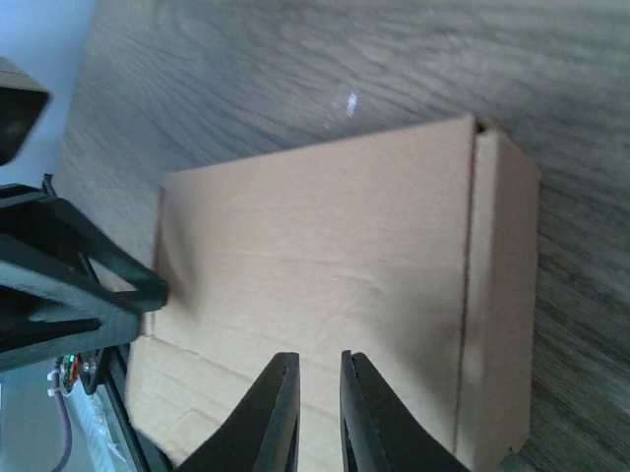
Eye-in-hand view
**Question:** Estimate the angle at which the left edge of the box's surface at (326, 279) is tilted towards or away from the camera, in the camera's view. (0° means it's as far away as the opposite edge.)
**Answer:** away by 41°

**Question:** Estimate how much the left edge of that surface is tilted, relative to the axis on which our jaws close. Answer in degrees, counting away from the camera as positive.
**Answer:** 42

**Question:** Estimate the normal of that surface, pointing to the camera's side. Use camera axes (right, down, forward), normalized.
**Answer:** x=-0.68, y=-0.08, z=-0.73

